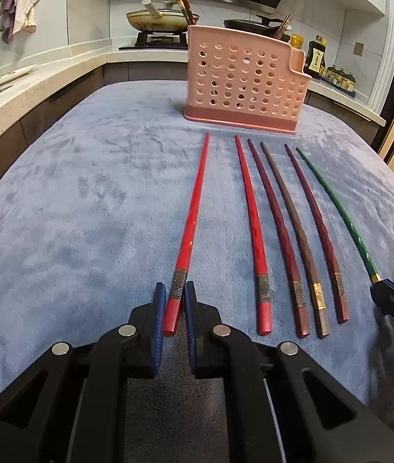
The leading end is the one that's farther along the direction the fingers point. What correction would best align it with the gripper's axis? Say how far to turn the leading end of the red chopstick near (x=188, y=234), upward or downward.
turn it downward by 36 deg
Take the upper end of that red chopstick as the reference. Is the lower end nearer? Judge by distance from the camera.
yes
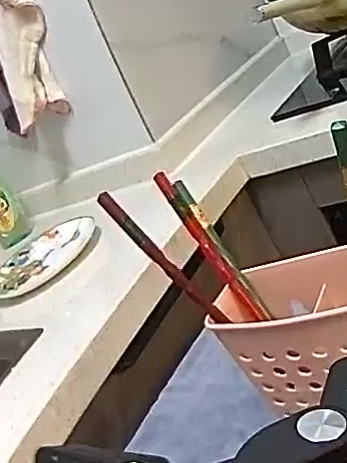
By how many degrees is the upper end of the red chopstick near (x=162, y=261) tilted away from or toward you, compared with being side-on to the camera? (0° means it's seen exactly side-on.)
toward me by 6 deg
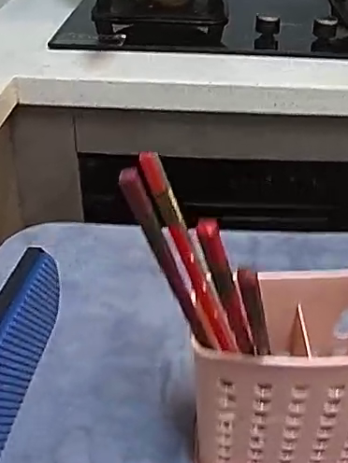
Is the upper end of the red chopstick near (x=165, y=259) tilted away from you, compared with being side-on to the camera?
no
